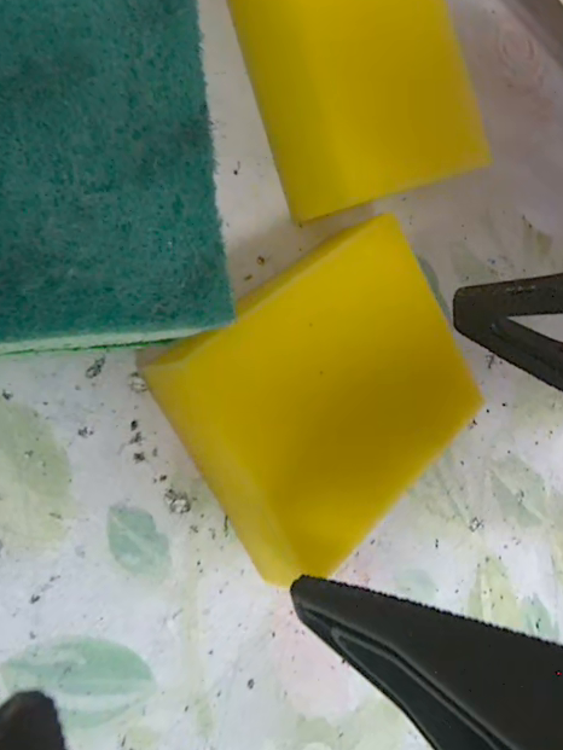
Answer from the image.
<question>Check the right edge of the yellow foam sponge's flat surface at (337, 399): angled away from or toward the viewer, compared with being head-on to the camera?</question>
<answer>Away.</answer>
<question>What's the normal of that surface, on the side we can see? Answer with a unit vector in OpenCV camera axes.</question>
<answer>(0.54, -0.09, -0.84)</answer>
